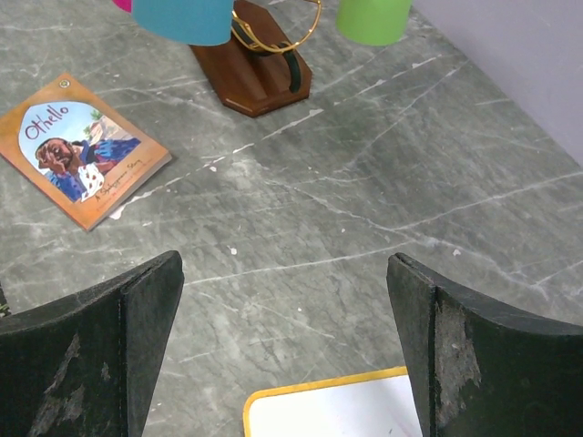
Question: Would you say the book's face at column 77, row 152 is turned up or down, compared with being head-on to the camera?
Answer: Up

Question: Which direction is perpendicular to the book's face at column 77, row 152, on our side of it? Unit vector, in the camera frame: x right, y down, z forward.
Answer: [0.03, -0.37, -0.93]

